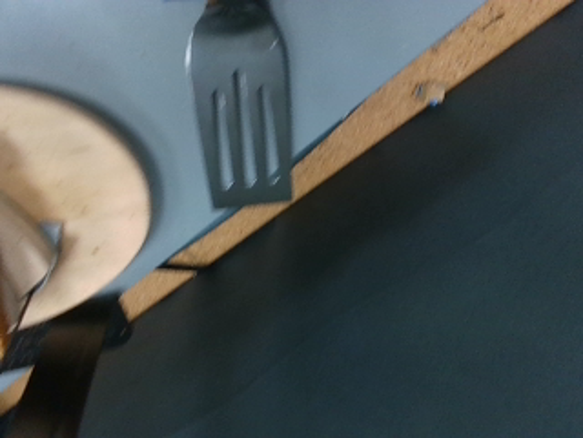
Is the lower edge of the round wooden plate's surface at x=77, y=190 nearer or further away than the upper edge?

further away

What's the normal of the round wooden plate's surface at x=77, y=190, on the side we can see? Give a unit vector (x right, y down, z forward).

[0.12, 0.51, -0.85]

